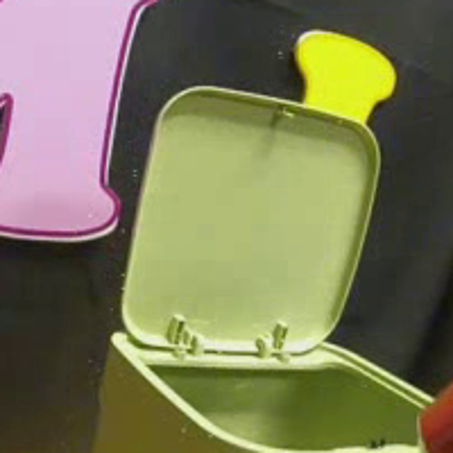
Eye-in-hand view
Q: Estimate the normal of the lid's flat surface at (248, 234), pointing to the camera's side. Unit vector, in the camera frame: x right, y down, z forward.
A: (0.48, 0.13, -0.87)
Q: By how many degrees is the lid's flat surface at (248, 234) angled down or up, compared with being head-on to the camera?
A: down by 10 deg
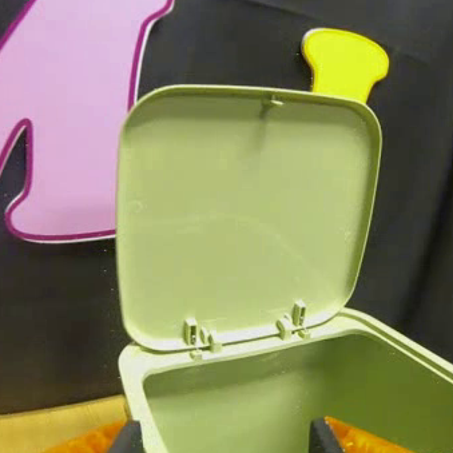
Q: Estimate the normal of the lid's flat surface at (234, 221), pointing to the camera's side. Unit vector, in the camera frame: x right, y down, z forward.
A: (0.35, 0.22, -0.91)
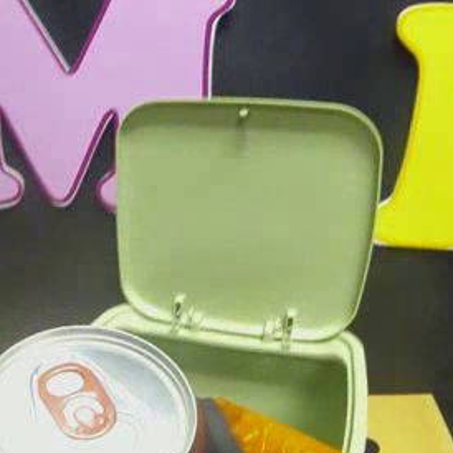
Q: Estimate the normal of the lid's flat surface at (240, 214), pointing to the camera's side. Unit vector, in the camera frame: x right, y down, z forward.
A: (-0.22, 0.33, -0.92)
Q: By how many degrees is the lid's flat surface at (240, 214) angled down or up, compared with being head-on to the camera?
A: down by 18 deg
